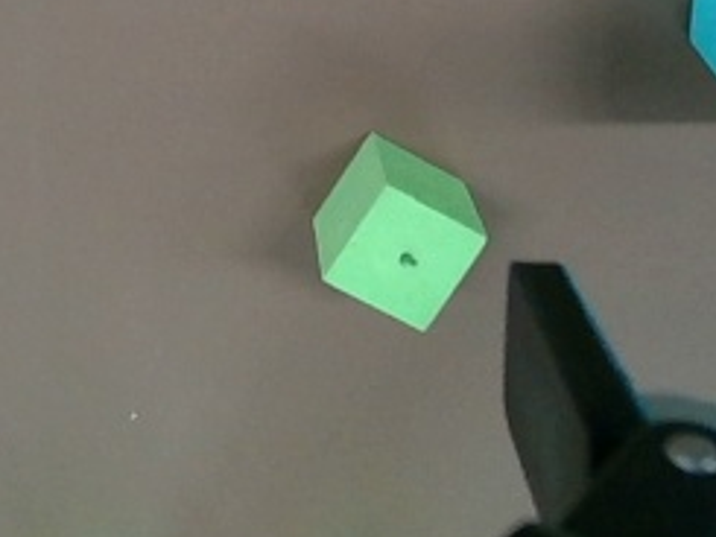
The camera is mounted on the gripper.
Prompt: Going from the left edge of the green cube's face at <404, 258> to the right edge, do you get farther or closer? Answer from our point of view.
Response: farther

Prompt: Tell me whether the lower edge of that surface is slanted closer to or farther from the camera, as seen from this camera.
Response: farther from the camera

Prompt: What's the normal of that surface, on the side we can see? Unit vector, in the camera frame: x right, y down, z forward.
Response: (0.10, 0.52, -0.85)

